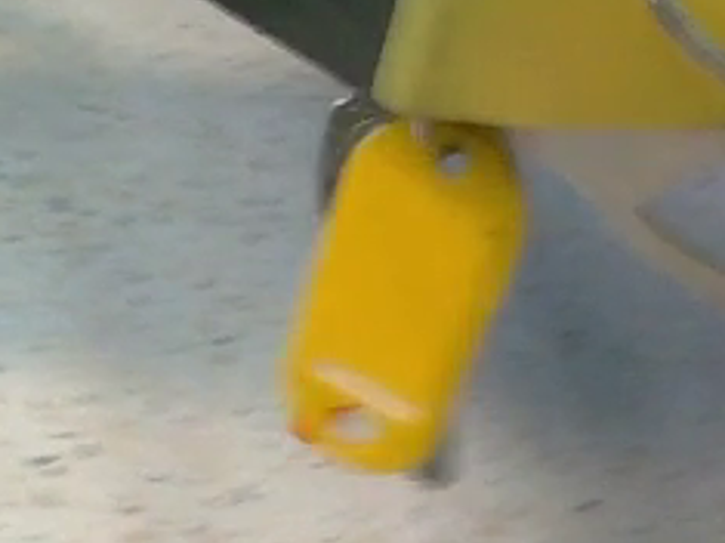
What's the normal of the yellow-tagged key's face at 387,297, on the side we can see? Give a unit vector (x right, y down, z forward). [-0.42, 0.53, -0.73]
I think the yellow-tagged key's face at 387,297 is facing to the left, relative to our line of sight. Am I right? Yep
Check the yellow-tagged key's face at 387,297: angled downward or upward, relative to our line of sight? Down
